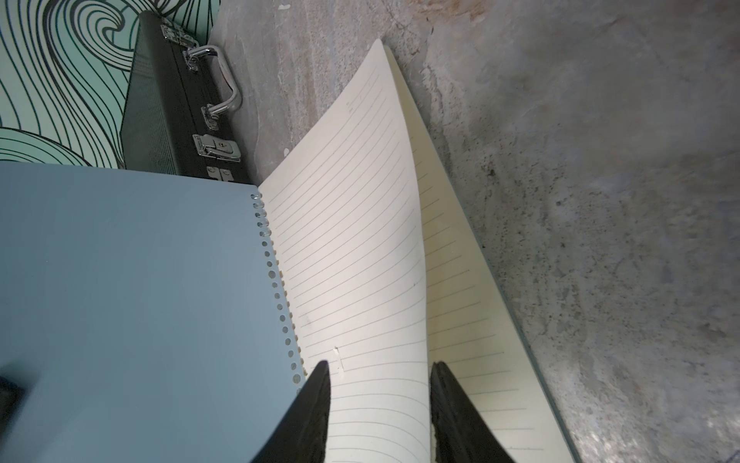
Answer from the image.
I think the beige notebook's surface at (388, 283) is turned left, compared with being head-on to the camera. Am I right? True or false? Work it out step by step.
Normal (right, down, forward): x=-0.62, y=0.01, z=-0.79
Result: true
